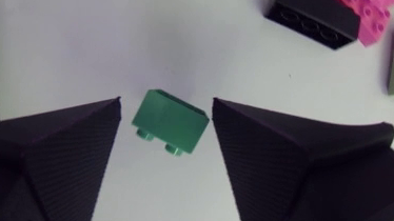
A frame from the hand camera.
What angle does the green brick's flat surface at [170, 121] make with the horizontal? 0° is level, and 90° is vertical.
10 degrees.
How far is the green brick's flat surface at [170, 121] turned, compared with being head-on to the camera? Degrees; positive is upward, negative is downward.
-14
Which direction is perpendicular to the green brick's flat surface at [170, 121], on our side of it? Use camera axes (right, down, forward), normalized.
x=0.07, y=0.19, z=-0.98
